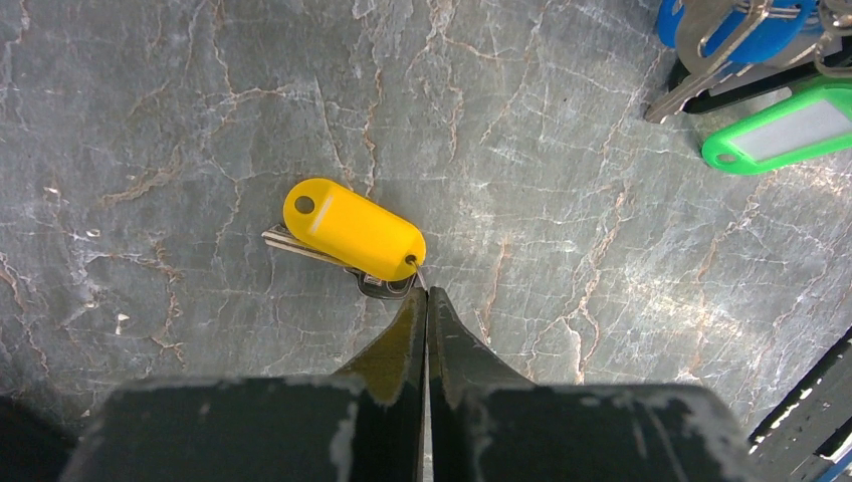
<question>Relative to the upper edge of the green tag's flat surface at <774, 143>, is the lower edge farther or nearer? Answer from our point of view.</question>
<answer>Farther.</answer>
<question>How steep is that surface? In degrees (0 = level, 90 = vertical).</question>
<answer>54°.</answer>
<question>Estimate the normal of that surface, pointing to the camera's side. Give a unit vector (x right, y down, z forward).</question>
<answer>x=-0.36, y=0.88, z=-0.31</answer>
